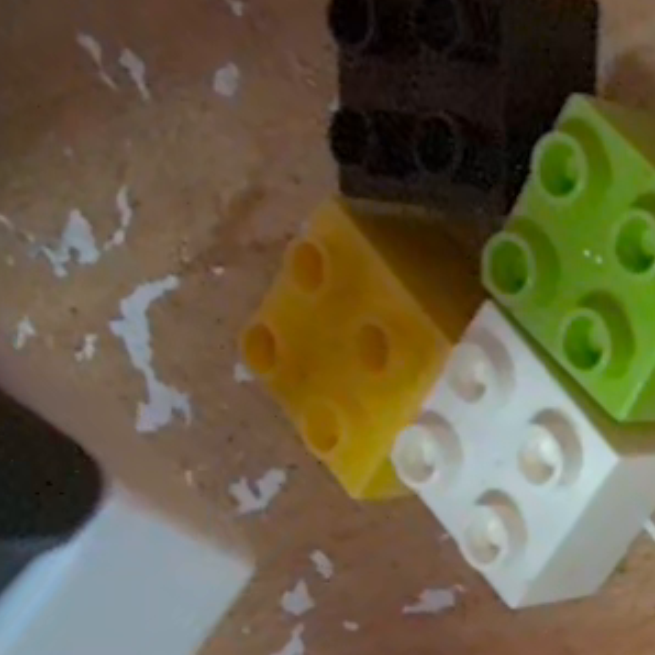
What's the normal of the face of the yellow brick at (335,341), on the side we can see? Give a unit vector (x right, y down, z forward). [-0.73, 0.03, -0.68]
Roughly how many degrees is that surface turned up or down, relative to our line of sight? down by 3°
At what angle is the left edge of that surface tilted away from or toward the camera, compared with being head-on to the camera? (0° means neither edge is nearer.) away by 47°
